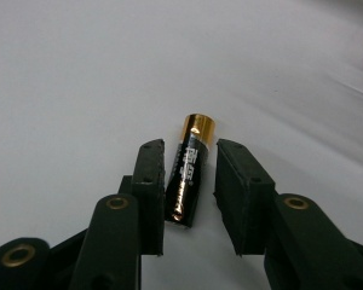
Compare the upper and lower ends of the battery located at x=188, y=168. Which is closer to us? lower
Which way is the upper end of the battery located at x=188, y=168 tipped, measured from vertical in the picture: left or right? right
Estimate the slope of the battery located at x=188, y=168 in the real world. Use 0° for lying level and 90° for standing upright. 1°
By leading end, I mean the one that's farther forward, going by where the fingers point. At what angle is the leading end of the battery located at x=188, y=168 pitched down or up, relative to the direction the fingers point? up by 51°
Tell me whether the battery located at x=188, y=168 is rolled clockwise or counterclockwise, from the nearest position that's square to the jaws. clockwise
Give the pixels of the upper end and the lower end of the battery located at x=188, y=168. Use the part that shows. x=202, y=114 and x=174, y=224
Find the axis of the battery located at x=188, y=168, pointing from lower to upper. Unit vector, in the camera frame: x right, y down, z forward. [0.24, -0.90, 0.37]
